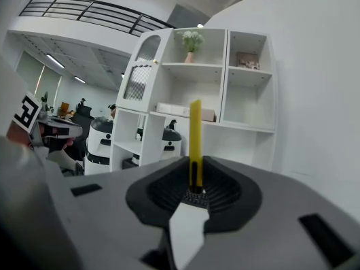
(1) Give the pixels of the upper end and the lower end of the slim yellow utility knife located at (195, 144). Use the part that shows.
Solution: (195, 99) and (196, 193)
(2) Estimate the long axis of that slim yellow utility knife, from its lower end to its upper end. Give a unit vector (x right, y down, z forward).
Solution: (0.01, -1.00, -0.01)
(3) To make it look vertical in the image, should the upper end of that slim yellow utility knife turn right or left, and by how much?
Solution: turn it 1 deg right
